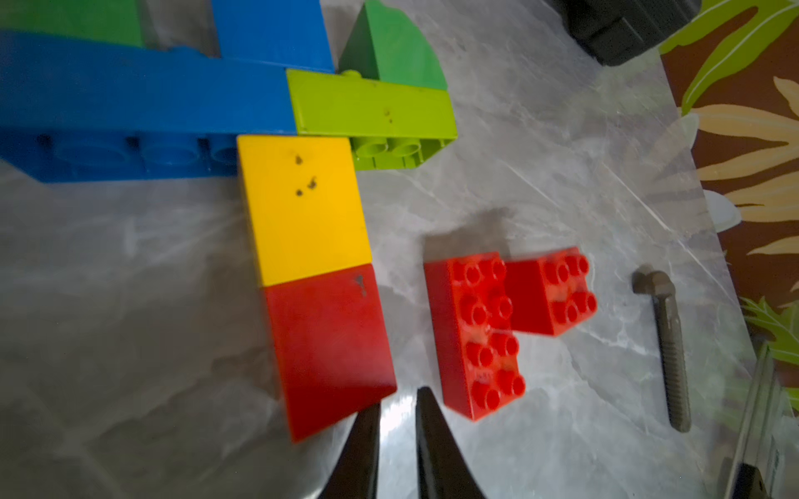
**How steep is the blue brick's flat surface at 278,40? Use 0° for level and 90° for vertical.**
1°.

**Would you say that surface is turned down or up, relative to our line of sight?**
Up.

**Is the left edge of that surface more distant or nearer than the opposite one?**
Nearer.

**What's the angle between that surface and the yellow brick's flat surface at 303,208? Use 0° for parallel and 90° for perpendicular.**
1°.

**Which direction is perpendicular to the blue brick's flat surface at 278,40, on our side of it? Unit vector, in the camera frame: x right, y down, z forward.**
x=0.48, y=-0.15, z=-0.87

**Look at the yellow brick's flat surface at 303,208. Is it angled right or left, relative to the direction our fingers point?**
Right.

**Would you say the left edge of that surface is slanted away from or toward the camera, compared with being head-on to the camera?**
Toward.

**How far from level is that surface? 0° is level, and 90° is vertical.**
0°.

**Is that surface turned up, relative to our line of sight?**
Yes.

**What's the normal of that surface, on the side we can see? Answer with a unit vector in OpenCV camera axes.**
x=0.48, y=-0.14, z=-0.87

